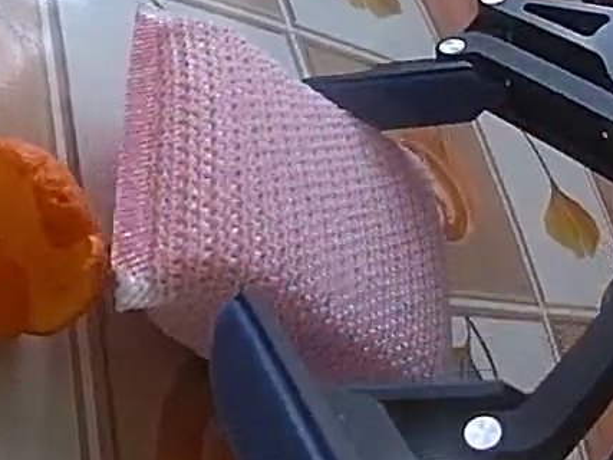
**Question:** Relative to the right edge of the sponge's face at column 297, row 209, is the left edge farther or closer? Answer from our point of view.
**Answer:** Closer

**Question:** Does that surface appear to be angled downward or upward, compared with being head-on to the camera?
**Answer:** Up

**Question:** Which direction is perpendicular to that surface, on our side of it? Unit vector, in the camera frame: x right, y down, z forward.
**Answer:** x=0.67, y=-0.47, z=-0.58

